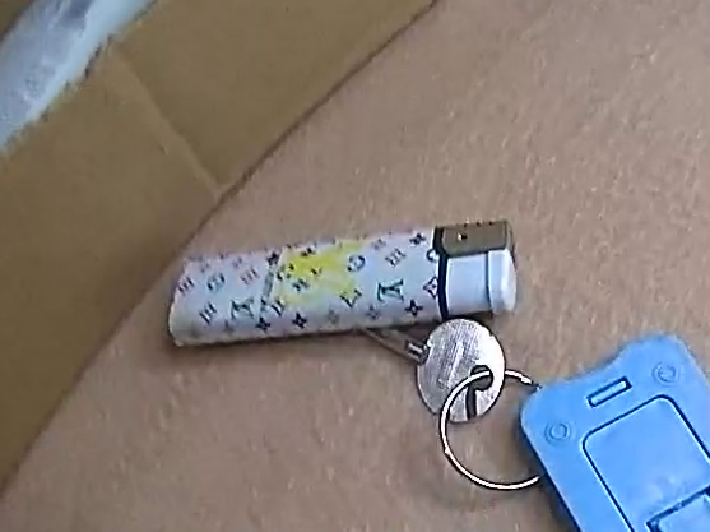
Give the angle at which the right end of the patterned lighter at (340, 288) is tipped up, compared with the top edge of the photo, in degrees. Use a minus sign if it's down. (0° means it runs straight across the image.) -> 7
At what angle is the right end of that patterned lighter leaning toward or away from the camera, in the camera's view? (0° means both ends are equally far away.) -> 21° toward.
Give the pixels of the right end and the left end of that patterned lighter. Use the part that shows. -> (516, 269) and (166, 310)
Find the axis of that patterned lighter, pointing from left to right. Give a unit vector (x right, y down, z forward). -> x=0.94, y=-0.10, z=-0.32
